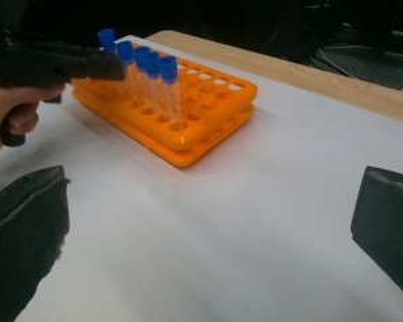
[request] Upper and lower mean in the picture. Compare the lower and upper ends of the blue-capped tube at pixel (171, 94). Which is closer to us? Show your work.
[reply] Ends: upper (164, 56); lower (178, 130)
Axis, lower to upper (right, down, forward): x=-0.07, y=-0.64, z=-0.76
Result: the upper end
